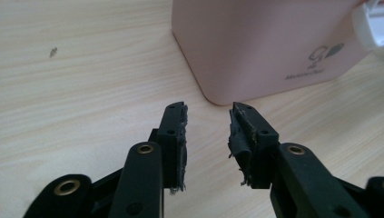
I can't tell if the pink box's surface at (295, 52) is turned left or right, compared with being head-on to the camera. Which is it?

Right.

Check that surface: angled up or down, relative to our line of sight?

Down.

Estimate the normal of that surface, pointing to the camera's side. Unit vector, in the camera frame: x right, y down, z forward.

(0.33, 0.82, -0.47)

